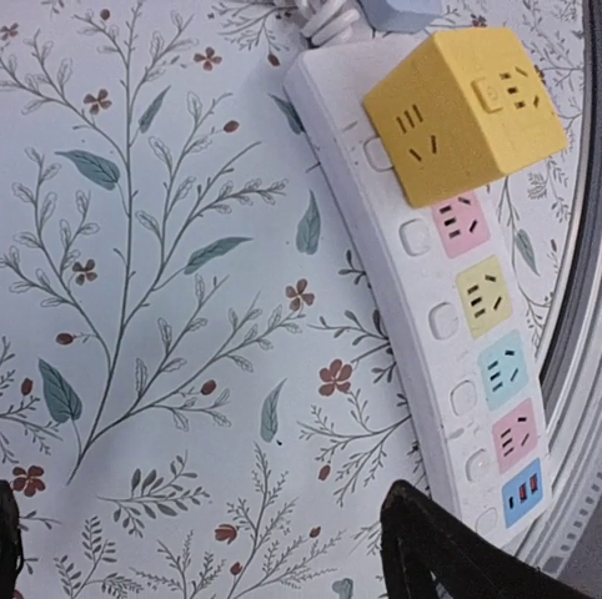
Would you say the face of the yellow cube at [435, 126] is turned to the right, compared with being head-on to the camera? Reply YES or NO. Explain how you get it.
Normal (right, down, forward): (-0.84, 0.41, -0.35)
Result: NO
